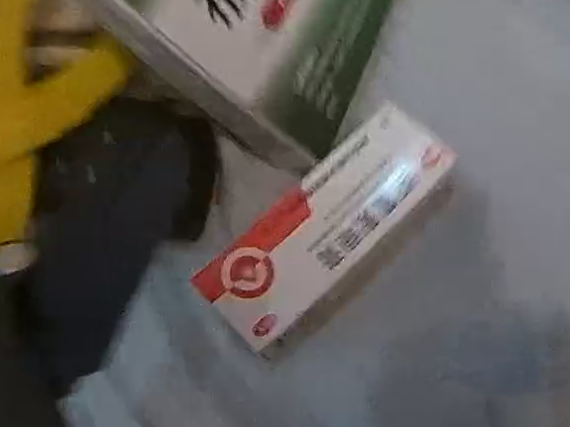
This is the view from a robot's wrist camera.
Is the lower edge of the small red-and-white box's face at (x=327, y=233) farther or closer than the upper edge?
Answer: closer
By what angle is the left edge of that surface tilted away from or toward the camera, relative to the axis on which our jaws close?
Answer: away by 4°
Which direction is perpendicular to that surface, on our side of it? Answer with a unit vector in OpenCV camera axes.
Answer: (-0.18, -0.31, -0.93)
